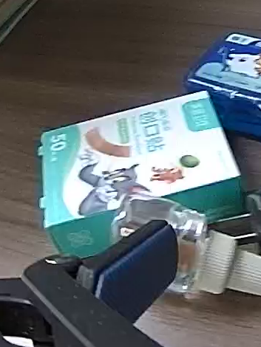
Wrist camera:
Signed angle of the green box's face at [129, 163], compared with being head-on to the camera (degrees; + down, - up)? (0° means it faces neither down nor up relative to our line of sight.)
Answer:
-44
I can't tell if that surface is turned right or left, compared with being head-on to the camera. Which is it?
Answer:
left
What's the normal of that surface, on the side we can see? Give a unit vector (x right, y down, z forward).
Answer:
(-0.23, -0.67, -0.71)
